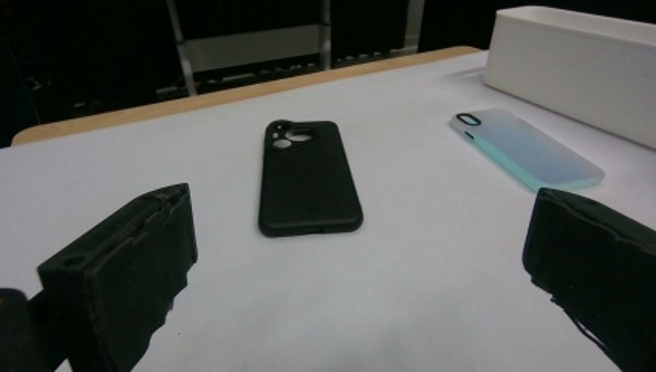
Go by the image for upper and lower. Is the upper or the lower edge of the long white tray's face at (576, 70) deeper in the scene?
lower

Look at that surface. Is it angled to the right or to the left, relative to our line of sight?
left

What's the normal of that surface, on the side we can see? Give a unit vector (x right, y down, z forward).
x=-0.85, y=0.36, z=-0.38

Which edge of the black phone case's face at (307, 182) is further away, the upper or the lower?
upper

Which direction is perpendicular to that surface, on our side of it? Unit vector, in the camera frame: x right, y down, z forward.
x=0.02, y=-0.79, z=-0.61

